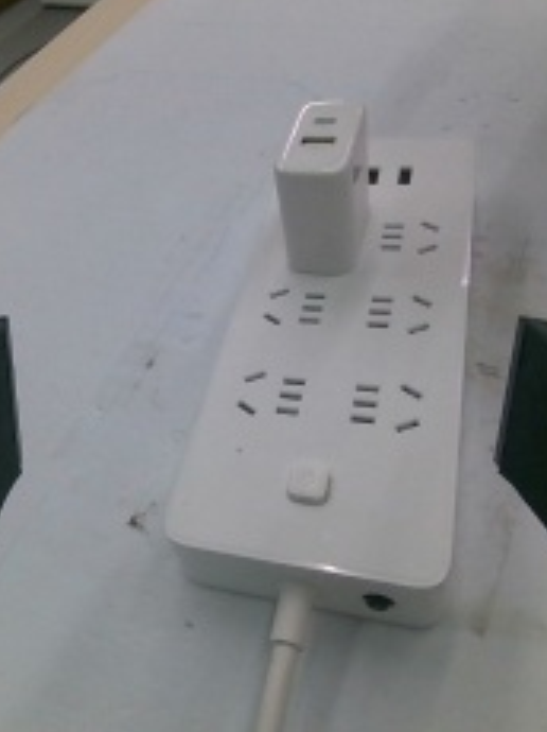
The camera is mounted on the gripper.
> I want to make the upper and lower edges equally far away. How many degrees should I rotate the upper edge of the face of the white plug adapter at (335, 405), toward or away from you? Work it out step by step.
Normal (right, down, forward): (-0.12, -0.63, -0.76)
Result: turn it 36 degrees toward me
